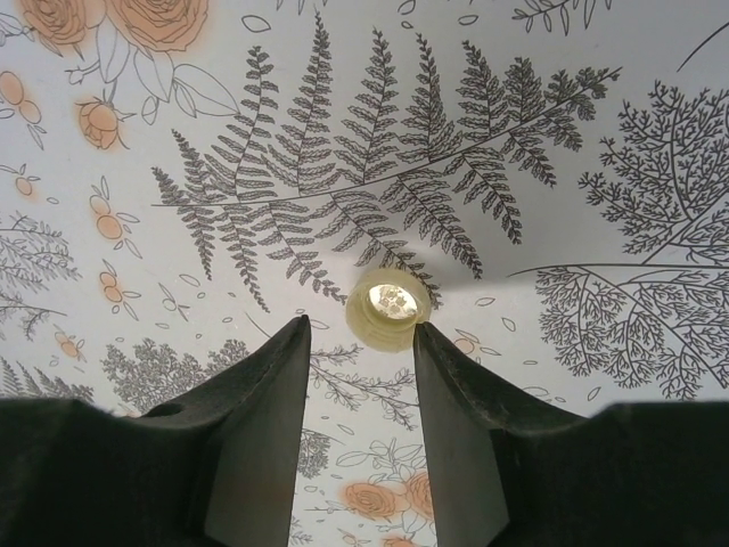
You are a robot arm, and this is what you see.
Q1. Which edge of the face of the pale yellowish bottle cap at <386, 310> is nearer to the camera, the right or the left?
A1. The right edge

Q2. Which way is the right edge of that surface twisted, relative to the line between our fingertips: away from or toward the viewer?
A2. Toward the viewer

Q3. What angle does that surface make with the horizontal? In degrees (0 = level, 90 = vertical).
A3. 2 degrees

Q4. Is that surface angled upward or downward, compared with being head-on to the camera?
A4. Downward

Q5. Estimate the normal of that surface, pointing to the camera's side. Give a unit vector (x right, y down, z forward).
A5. (-0.31, 0.46, -0.83)

